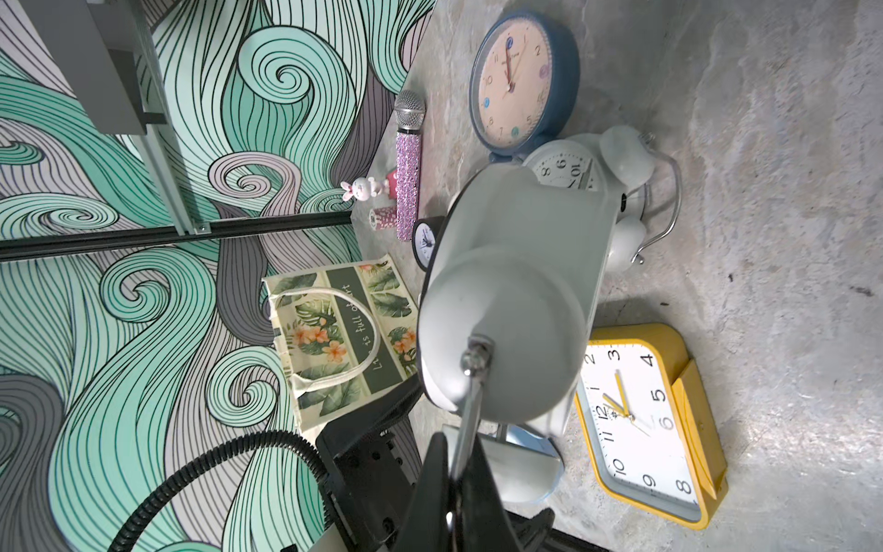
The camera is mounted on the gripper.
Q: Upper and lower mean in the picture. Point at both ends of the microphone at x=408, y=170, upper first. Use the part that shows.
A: x=410, y=90 and x=406, y=241
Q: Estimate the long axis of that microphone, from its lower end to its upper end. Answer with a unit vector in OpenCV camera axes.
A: [0.08, -0.85, -0.52]
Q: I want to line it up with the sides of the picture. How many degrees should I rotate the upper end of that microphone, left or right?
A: Turn it left by 1°.
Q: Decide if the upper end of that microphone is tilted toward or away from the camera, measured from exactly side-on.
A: Toward.
